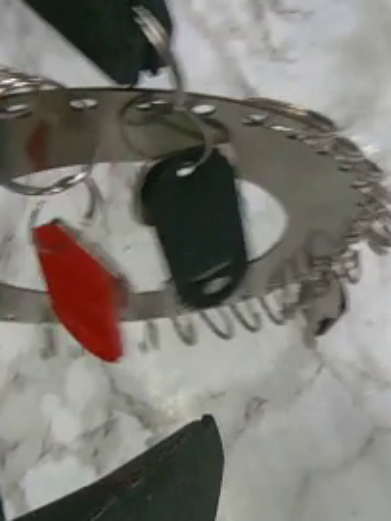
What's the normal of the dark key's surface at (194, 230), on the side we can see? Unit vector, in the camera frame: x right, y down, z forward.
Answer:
(0.19, 0.45, -0.87)
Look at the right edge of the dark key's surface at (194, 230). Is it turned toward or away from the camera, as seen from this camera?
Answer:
Away
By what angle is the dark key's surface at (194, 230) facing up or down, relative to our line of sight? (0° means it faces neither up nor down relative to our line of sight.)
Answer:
25 degrees down
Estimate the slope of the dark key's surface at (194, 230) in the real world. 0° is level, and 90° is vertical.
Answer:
59 degrees
